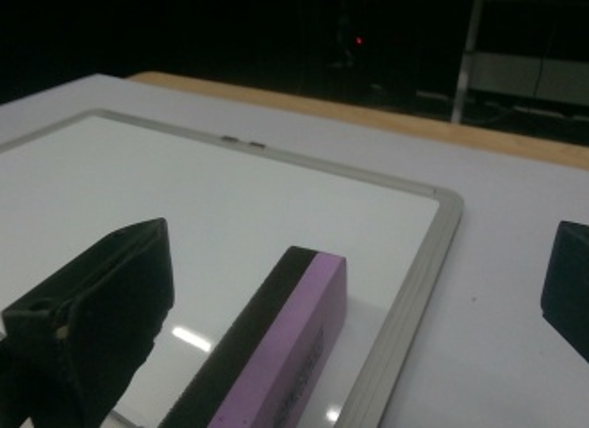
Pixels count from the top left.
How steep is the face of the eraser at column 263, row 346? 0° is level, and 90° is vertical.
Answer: 3°
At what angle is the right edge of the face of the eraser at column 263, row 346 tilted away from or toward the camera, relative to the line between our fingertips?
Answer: Toward the camera by 4°
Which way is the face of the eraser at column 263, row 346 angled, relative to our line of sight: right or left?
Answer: Left
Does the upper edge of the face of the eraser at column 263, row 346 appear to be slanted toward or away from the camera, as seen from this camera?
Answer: Away from the camera
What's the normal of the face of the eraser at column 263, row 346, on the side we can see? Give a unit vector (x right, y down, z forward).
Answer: (-0.09, -0.81, -0.59)
